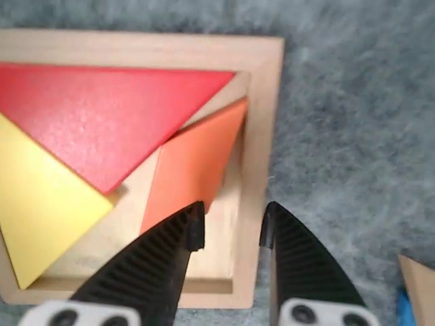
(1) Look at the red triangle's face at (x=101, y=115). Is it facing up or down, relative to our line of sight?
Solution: Down
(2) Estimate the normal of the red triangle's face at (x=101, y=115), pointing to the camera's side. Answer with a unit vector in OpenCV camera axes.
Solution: [-0.02, 0.43, -0.90]
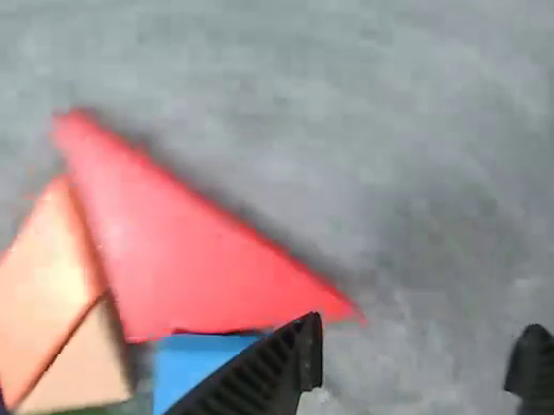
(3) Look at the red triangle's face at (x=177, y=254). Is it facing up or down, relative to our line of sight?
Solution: Down
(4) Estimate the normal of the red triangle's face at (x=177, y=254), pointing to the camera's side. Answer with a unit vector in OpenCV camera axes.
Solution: [-0.05, 0.18, -0.98]
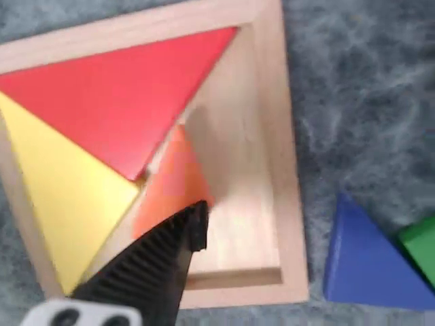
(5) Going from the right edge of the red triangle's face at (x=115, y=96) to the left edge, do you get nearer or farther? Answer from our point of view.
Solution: Farther
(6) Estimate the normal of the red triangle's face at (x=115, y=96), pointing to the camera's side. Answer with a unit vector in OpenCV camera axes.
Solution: [-0.13, 0.30, -0.94]
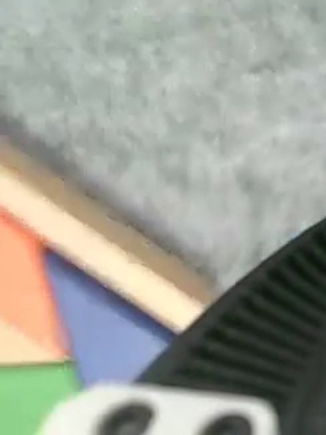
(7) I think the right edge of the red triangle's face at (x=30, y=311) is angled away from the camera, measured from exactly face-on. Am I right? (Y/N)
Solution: N
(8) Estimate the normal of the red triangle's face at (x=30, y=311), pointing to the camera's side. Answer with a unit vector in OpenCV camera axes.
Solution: [-0.58, 0.35, -0.73]
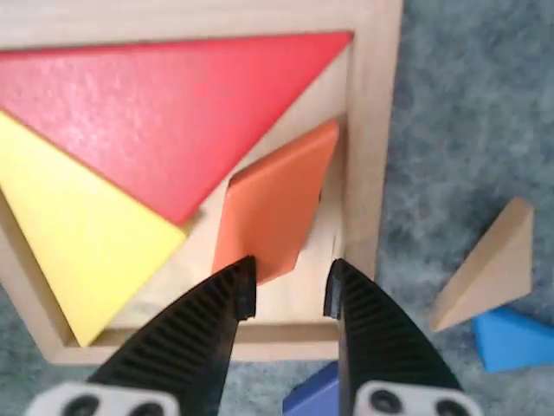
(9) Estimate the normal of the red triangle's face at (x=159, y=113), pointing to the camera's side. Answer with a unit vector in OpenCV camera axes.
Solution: [-0.03, 0.53, -0.85]
